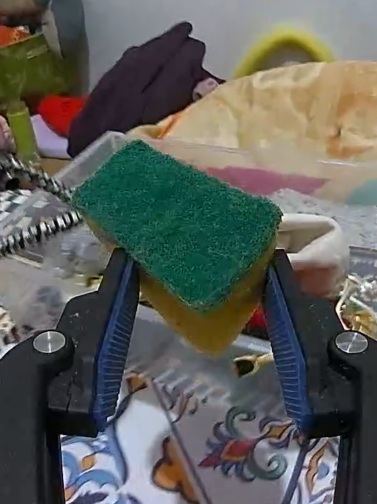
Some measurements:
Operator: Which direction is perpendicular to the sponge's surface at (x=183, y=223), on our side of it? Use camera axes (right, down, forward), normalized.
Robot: x=-0.17, y=-0.52, z=-0.84
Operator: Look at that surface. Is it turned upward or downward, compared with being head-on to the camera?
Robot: up
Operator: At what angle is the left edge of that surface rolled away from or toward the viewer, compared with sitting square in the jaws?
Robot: away by 9 deg
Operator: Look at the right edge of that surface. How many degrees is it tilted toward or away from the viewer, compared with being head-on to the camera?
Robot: toward by 13 deg
